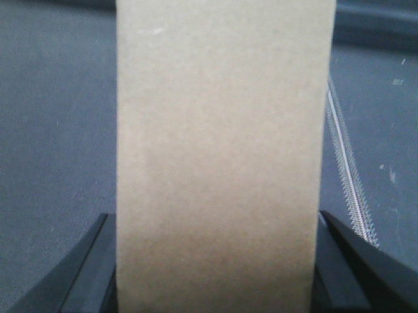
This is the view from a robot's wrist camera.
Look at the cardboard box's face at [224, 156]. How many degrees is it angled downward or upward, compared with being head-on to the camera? downward by 6 deg
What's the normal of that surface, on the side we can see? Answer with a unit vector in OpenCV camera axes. [-0.01, 0.11, -0.99]
